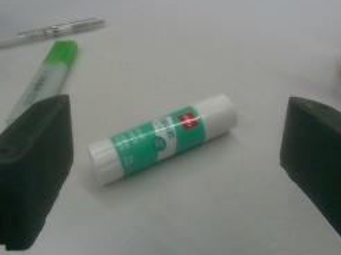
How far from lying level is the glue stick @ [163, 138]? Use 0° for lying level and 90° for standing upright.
1°

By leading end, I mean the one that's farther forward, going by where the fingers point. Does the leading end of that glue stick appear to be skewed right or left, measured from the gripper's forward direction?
right

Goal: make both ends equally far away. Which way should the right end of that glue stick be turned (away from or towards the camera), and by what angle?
turn it 17° towards the camera

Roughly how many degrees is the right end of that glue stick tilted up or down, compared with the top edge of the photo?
24° up

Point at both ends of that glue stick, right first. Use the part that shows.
[232, 107] and [93, 168]

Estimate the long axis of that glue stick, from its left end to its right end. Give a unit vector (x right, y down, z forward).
x=0.88, y=-0.38, z=0.30

